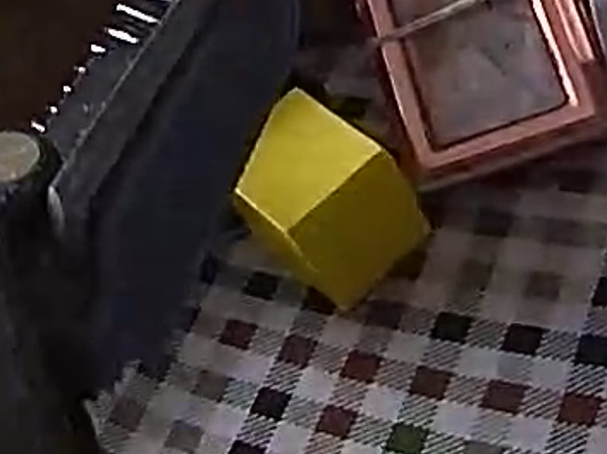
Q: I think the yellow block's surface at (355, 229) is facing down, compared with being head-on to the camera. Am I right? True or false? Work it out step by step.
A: Normal (right, down, forward): x=0.48, y=0.49, z=-0.73
Result: true
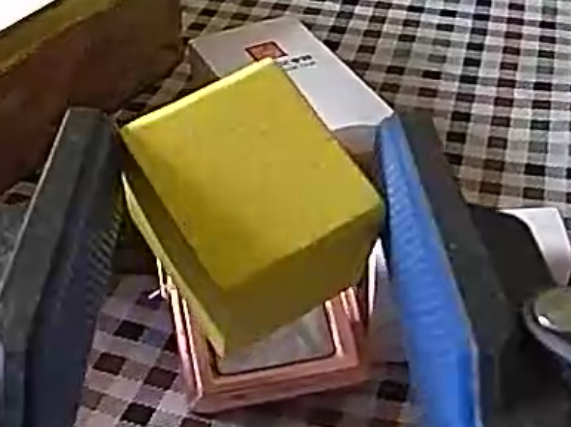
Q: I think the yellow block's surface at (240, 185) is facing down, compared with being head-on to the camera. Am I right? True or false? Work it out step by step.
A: Normal (right, down, forward): x=0.06, y=-0.35, z=-0.94
Result: false
